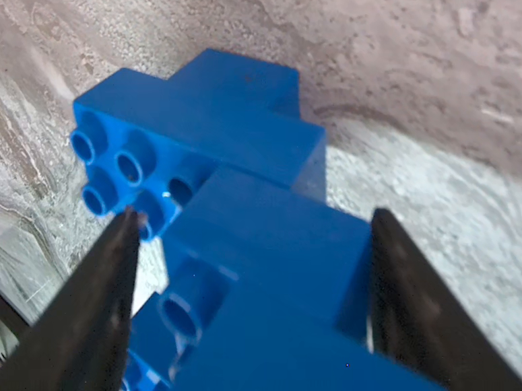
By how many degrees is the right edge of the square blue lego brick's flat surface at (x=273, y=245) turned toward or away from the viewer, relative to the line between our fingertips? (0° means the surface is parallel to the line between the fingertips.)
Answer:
toward the viewer by 2 deg
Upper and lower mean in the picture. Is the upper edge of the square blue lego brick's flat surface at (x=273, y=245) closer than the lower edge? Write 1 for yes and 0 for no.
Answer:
0
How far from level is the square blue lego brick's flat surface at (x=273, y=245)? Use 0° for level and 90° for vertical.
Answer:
87 deg
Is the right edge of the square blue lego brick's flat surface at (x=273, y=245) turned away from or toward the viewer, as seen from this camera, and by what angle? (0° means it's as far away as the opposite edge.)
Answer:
0 deg
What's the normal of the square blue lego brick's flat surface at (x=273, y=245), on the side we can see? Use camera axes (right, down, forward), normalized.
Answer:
x=-0.02, y=-0.68, z=-0.73
